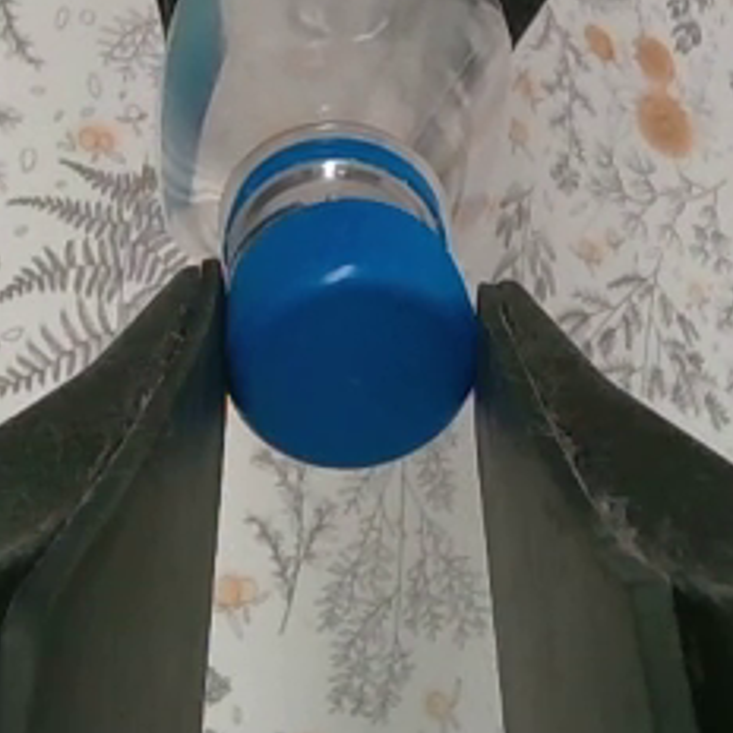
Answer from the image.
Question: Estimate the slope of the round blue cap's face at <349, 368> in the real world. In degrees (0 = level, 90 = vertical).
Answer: 58 degrees

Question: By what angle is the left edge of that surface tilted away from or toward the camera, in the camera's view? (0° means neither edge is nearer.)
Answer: toward by 4 degrees

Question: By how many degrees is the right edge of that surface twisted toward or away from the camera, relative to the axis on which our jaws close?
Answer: away by 4 degrees

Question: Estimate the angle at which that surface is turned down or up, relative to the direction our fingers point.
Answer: up by 23 degrees

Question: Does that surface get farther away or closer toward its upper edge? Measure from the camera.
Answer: closer

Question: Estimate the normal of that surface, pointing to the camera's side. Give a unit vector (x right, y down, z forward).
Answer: [0.06, 0.59, -0.80]

